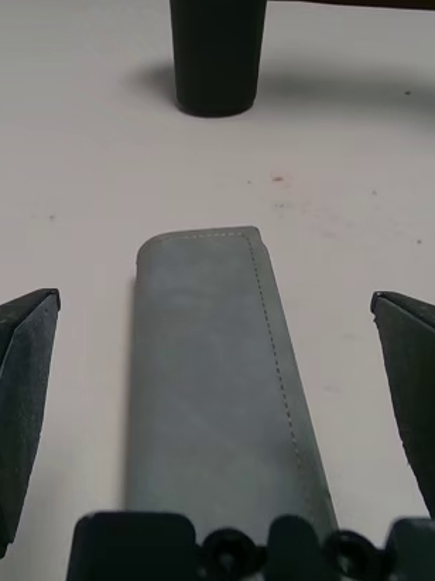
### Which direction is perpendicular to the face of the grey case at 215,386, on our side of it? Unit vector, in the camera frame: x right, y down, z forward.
x=-0.01, y=-0.72, z=-0.69

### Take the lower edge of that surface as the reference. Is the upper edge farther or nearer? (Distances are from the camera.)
Farther

